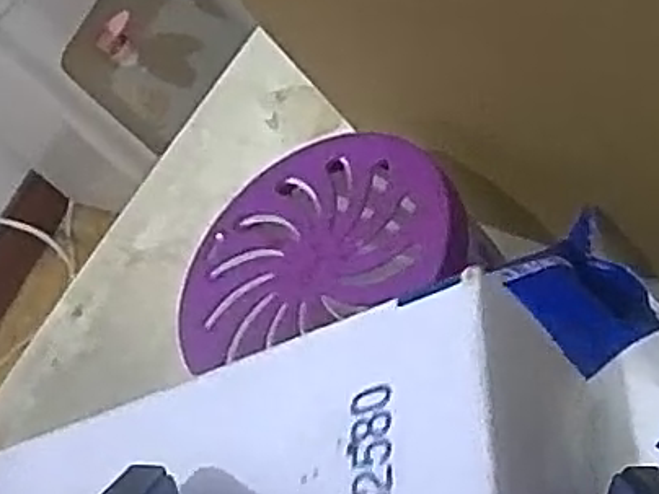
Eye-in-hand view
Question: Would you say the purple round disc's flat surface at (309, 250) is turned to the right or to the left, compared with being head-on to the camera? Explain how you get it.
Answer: Normal (right, down, forward): [-0.52, -0.52, -0.68]
Result: left

